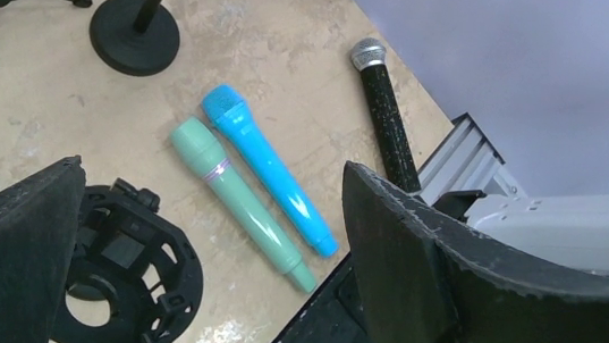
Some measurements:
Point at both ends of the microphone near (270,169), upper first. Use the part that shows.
(211,91) and (333,253)
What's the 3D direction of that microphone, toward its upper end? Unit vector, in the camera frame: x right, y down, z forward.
[-0.59, -0.78, -0.21]
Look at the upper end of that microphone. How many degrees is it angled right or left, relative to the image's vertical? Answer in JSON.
{"direction": "left", "degrees": 37}
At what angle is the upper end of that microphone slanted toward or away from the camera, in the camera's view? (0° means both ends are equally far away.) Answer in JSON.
{"direction": "toward", "degrees": 10}
